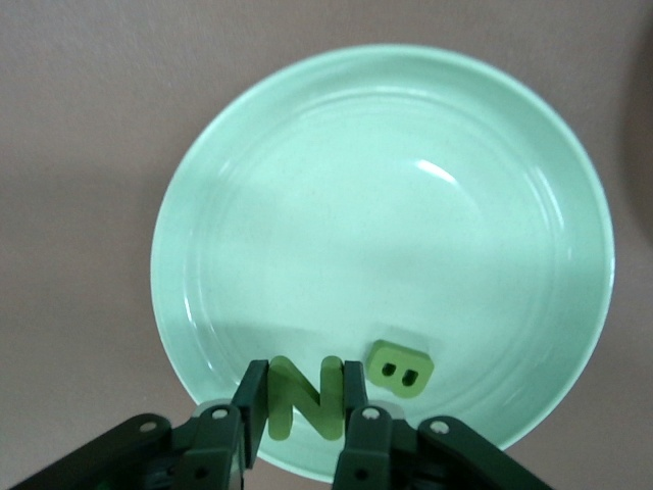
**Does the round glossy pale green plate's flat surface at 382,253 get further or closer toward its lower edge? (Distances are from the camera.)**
further

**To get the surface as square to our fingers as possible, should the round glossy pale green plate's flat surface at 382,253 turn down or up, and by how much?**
turn it 9 degrees up

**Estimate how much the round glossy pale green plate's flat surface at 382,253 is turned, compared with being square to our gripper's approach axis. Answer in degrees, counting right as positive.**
0

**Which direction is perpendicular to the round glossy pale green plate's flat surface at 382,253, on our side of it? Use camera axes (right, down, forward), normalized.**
x=-0.01, y=0.24, z=-0.97

